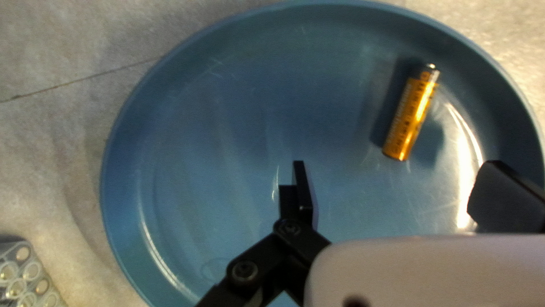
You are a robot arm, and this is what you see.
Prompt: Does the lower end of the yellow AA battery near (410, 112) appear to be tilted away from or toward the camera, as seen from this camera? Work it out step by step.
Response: Ends: lower (394, 158); upper (427, 63)
Axis, upper to lower (right, down, forward): (-0.15, 0.91, 0.40)
Result: Away from the camera

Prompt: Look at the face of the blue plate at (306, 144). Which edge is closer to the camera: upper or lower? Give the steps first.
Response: Normal (right, down, forward): (-0.08, 0.37, -0.93)
Result: The upper edge

